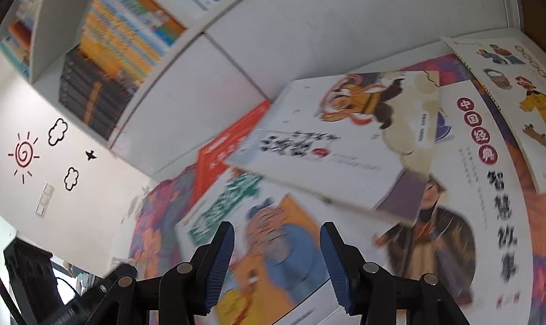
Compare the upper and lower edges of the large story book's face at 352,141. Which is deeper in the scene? The upper edge
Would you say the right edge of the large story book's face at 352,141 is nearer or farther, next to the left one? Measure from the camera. Nearer
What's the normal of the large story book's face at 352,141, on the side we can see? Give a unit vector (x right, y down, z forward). [-0.56, -0.55, -0.63]
